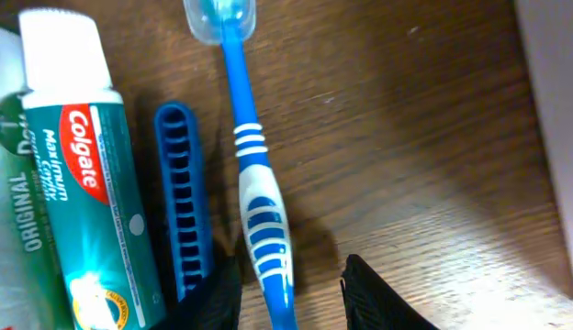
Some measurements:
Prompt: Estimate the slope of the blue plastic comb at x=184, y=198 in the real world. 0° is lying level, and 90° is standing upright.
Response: 2 degrees

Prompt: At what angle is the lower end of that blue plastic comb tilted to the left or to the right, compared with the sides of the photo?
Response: 8 degrees to the right

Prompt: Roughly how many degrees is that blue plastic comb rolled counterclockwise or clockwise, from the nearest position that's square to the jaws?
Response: 7 degrees counterclockwise

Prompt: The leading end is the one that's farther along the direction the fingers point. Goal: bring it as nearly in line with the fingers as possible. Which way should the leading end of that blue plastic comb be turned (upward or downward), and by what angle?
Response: Turn it 70 degrees downward

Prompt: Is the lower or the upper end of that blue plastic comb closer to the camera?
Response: The upper end

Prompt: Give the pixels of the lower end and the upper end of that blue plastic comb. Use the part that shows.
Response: x=199, y=296 and x=170, y=102

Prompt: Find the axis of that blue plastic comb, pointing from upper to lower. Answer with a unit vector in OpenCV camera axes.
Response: [0.10, 0.99, 0.10]

